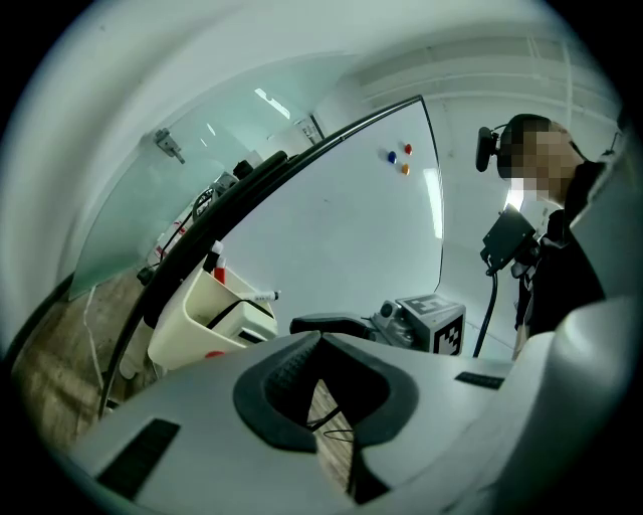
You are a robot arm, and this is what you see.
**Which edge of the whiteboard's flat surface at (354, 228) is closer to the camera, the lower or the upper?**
upper

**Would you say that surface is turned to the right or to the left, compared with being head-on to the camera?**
right

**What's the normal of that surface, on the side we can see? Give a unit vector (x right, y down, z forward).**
x=0.54, y=0.30, z=-0.79

